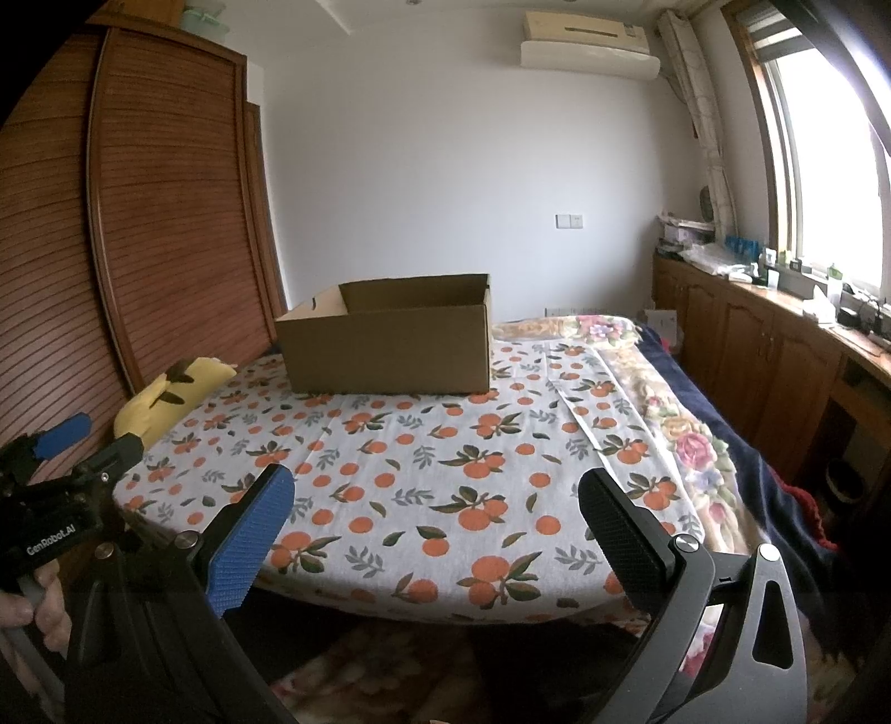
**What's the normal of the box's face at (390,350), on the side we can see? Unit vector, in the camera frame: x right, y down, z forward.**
x=-0.13, y=0.45, z=-0.88

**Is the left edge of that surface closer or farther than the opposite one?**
farther

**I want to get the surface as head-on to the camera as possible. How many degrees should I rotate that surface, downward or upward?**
turn it 26° upward

